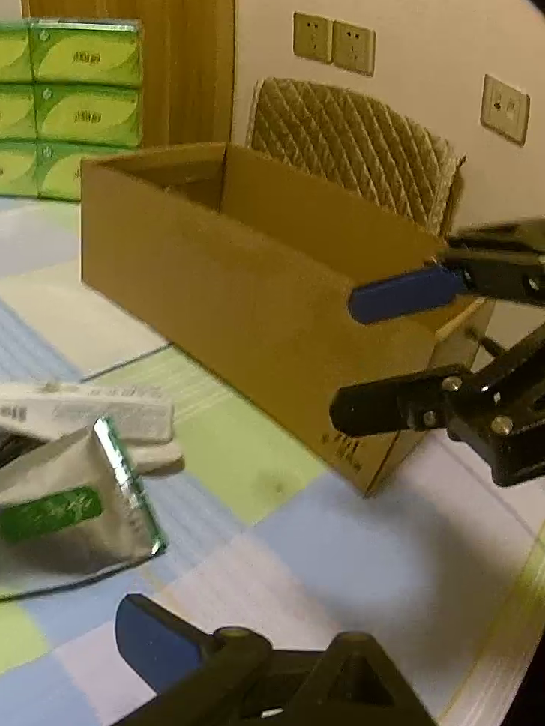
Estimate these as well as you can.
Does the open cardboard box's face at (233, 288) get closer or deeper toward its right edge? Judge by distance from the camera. closer
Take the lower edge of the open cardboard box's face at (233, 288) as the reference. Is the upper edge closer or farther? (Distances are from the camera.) closer
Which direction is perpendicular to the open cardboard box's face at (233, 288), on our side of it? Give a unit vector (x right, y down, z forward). x=-0.59, y=0.33, z=-0.74
